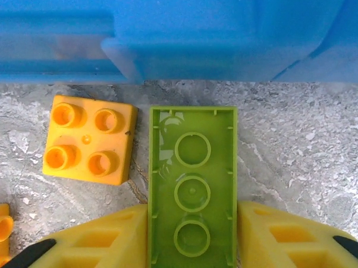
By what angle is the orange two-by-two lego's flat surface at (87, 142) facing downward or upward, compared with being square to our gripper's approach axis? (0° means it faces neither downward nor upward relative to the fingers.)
28° upward.
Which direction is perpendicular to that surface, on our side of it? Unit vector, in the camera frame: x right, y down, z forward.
x=-0.06, y=-0.02, z=-1.00
